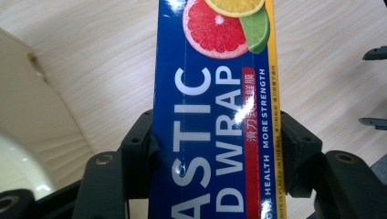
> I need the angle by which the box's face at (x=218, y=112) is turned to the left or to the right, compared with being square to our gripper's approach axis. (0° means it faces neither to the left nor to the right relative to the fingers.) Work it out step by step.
Normal (right, down, forward): (0.00, -0.20, -0.98)
Fingers: (0.00, -0.30, 0.95)
Result: 0°
